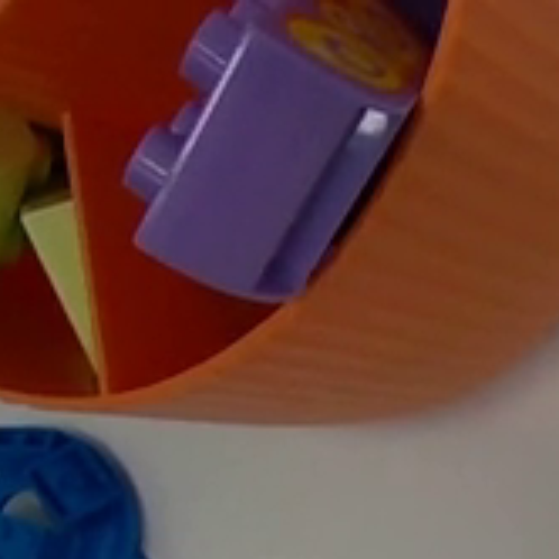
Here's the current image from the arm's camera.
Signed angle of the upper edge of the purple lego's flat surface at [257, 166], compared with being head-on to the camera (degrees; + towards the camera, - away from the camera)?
24
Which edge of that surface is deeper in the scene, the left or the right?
Right
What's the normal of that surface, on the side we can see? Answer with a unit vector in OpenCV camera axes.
x=0.26, y=0.45, z=-0.85
